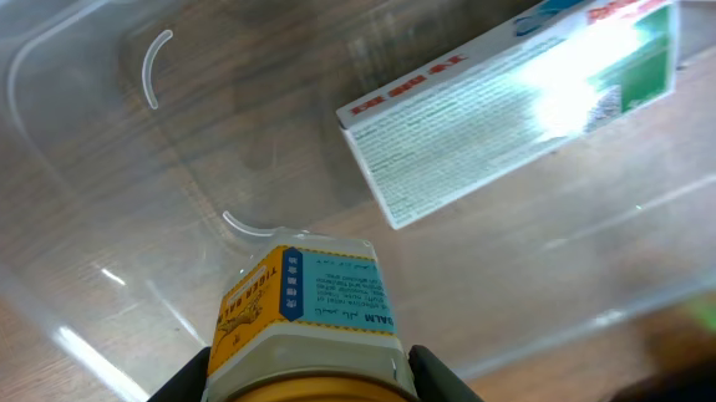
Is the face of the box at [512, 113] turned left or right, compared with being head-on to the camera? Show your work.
Normal (right, down, forward): (0.15, 0.45, -0.88)
Result: Right.
